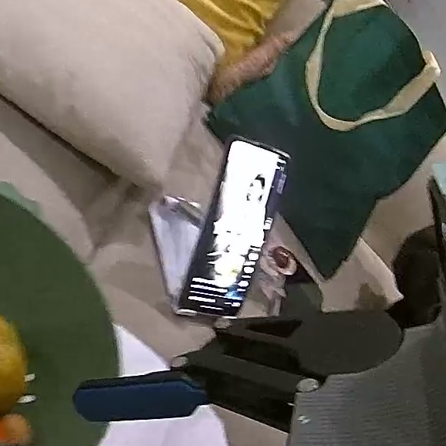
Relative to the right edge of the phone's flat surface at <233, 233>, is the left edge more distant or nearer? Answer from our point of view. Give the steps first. Normal (right, down, forward): (0.50, 0.33, -0.80)
Result: nearer
